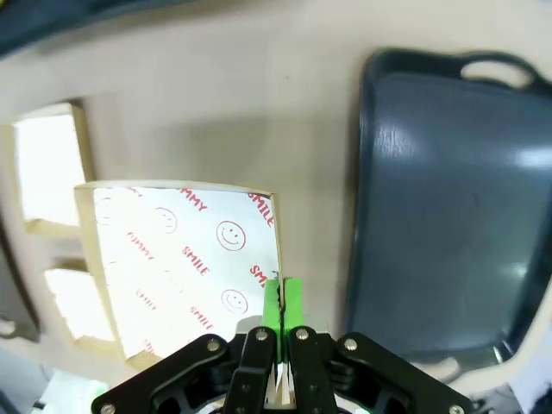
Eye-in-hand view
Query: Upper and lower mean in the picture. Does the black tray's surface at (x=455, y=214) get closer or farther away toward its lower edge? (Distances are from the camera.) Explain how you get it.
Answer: Normal (right, down, forward): [-0.06, 0.35, -0.93]
Result: Farther away.
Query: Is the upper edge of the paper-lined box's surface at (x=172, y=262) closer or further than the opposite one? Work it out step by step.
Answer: Normal (right, down, forward): [-0.15, 0.28, -0.95]
Result: Closer.
